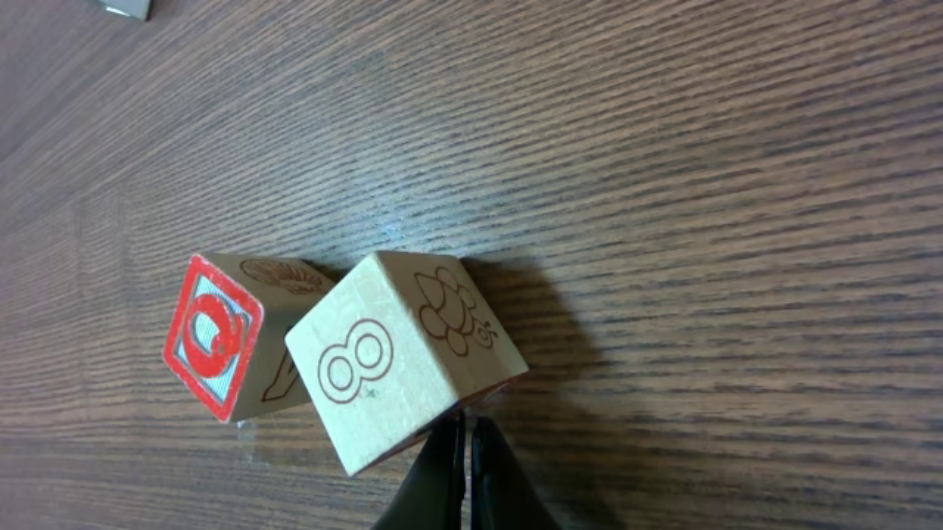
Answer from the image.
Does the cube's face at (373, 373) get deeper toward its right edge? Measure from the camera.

No.

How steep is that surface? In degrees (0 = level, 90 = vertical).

3 degrees.

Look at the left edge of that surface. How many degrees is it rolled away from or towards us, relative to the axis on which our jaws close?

27 degrees away.

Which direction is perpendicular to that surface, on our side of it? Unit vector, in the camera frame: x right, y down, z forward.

(-0.45, -0.02, -0.89)

